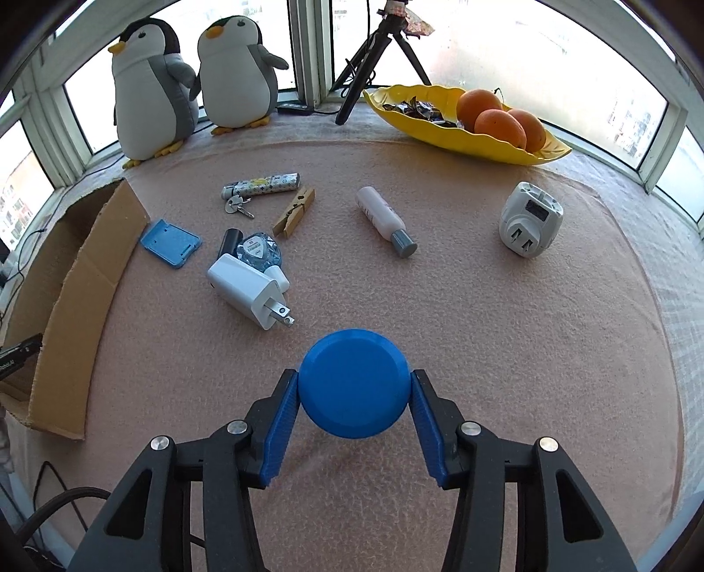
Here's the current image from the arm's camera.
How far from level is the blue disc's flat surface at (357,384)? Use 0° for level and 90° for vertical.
9°

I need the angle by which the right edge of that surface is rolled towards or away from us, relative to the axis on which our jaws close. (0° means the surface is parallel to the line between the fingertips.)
towards by 1°

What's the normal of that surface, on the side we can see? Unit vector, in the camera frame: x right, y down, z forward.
[-0.01, -0.42, -0.91]

